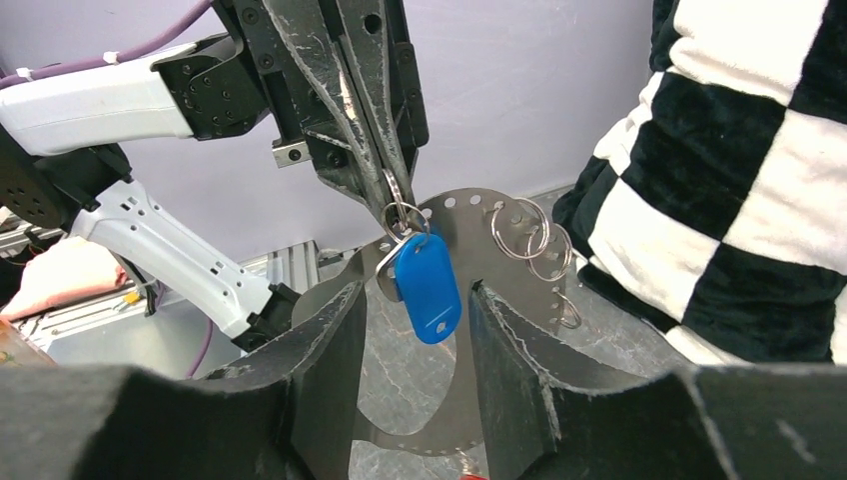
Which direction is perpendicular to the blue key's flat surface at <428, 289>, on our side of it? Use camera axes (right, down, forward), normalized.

(0.28, 0.20, -0.94)

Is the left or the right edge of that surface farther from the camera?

The right edge

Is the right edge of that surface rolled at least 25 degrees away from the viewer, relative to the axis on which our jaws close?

No

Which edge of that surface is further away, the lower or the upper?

The lower edge

